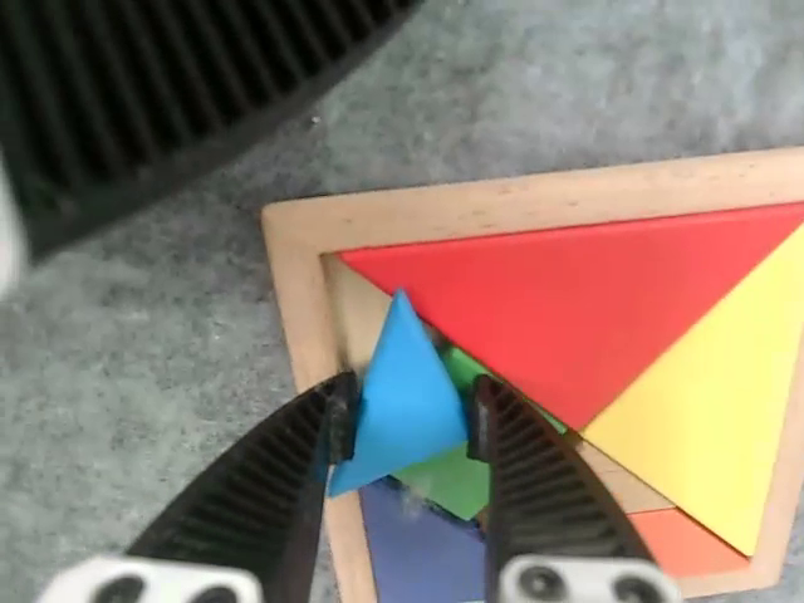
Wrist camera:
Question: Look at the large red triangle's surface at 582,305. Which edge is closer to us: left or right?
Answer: Left.

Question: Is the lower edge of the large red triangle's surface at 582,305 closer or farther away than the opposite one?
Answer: Farther away.

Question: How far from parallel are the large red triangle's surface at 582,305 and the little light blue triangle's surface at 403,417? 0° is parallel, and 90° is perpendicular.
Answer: 11 deg.

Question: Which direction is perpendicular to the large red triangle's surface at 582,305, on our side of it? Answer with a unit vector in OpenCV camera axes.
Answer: x=0.11, y=0.36, z=-0.92

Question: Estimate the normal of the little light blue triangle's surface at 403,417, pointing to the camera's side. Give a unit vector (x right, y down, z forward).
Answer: x=-0.05, y=0.25, z=-0.97

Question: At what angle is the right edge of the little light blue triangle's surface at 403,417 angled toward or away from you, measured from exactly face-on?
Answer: 3 deg toward.

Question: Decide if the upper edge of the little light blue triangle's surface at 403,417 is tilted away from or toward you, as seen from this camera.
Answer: Toward.

